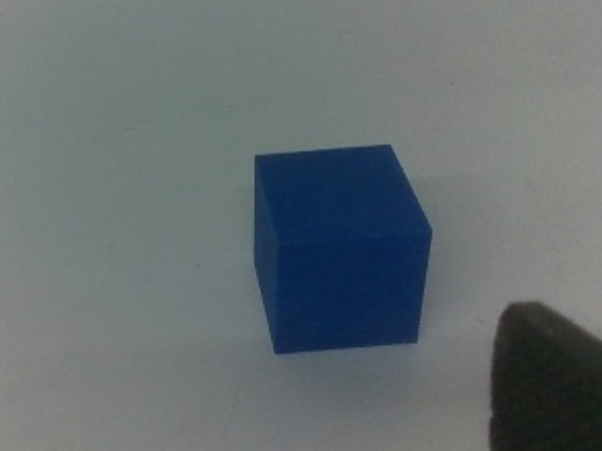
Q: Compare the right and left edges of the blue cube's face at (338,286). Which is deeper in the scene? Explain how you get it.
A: Normal (right, down, forward): [0.17, 0.67, -0.72]
Result: right
